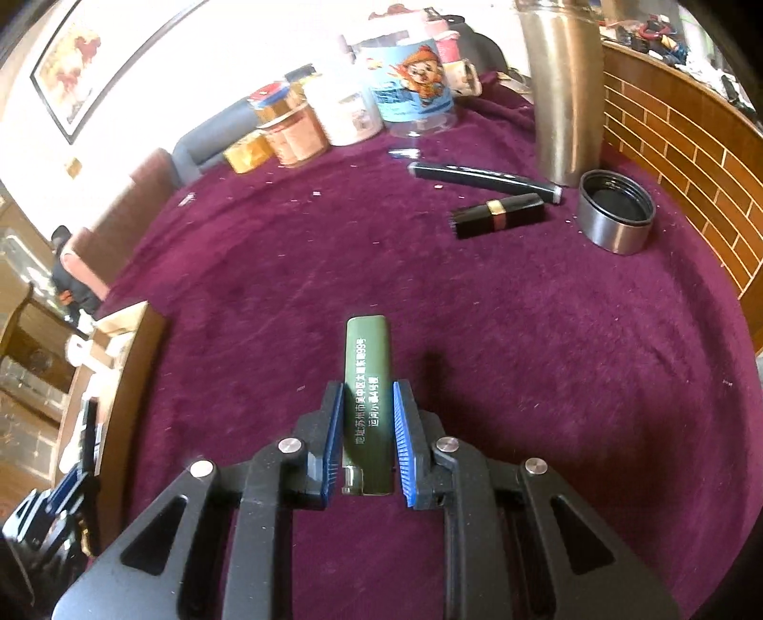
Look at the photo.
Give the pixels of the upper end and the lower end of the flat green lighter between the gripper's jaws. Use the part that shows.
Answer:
[365, 315] and [371, 496]
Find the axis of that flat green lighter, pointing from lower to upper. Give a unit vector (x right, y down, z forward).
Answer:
(-0.06, -0.83, 0.55)
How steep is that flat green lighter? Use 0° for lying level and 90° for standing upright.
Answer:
2 degrees
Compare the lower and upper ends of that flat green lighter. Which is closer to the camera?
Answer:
the lower end
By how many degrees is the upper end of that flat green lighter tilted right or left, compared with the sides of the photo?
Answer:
2 degrees left
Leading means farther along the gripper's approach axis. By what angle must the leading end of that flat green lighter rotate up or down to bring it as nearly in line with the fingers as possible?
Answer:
turn it 42 degrees down
